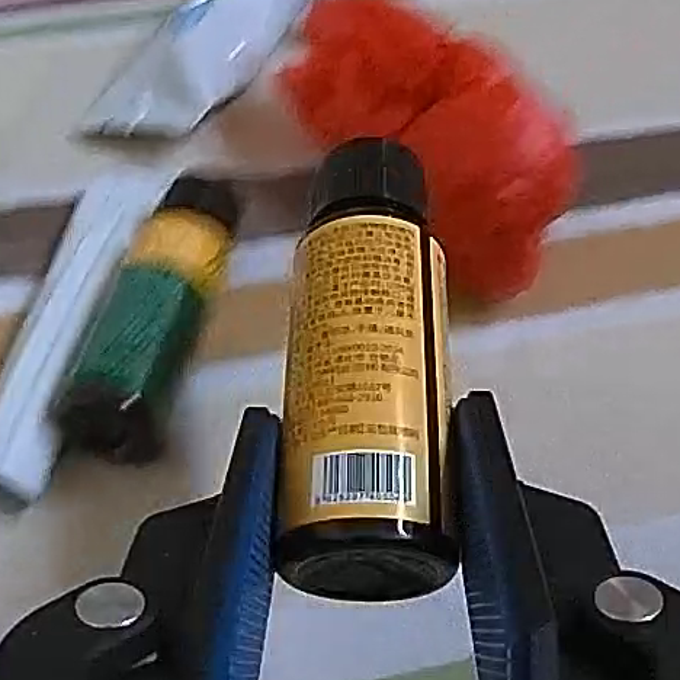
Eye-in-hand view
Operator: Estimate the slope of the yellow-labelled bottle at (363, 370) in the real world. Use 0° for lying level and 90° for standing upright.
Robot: 5°.
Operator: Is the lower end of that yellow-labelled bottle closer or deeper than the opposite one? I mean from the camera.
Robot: Closer.
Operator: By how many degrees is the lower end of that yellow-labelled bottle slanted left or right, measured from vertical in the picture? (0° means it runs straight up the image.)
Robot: 1° left.
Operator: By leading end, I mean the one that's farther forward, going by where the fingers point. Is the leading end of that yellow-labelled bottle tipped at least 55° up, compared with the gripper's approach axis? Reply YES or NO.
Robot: NO
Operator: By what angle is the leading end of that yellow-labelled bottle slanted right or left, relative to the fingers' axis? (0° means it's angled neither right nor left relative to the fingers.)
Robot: 1° right.
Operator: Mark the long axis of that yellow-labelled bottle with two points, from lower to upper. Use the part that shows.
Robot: (359, 602) and (367, 137)
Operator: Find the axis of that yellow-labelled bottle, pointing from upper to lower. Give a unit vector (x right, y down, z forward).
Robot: x=-0.03, y=0.82, z=-0.57
